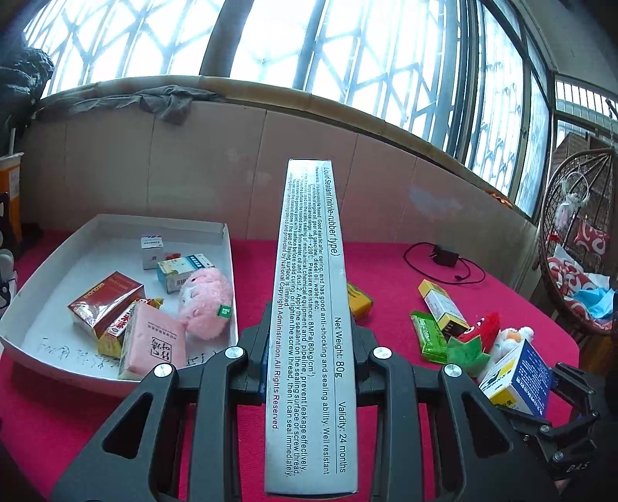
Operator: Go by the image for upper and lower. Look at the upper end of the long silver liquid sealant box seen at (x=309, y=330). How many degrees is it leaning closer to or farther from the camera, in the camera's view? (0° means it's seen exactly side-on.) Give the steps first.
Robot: Ends: upper (x=310, y=159); lower (x=307, y=496)
Axis, lower to upper (right, down, forward): [0.01, -0.77, 0.64]
Result: Farther by 36 deg
